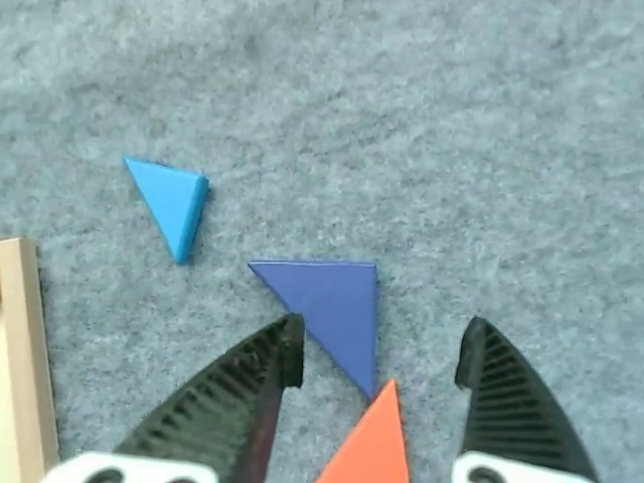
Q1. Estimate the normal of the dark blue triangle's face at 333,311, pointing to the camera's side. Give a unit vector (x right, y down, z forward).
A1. (-0.13, -0.10, -0.99)

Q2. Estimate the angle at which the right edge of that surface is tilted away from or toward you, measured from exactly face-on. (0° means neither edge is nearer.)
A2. toward me by 6°

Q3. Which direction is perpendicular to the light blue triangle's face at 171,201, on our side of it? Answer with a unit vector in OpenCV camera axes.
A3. (-0.16, -0.10, -0.98)

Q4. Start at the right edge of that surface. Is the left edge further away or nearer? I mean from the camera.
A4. further away

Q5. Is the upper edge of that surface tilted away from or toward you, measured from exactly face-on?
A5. away from me

